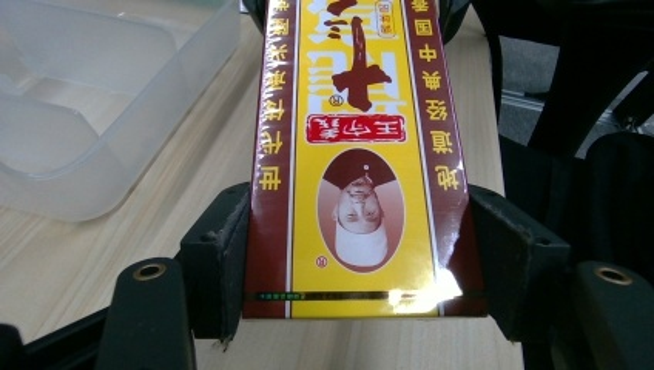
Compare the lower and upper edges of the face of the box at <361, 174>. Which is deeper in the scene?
upper
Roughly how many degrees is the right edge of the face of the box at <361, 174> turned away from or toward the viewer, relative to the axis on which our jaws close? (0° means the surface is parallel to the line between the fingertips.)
0 deg
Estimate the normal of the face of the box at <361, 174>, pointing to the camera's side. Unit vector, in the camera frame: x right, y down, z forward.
[0.00, -0.34, -0.94]
